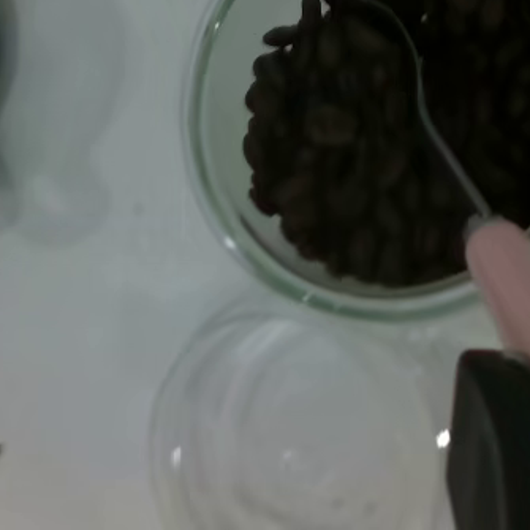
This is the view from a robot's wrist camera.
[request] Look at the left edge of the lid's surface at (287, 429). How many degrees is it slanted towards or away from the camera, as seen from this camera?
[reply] 26 deg away from the camera.
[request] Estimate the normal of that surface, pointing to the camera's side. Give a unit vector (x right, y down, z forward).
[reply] (-0.45, -0.03, -0.89)
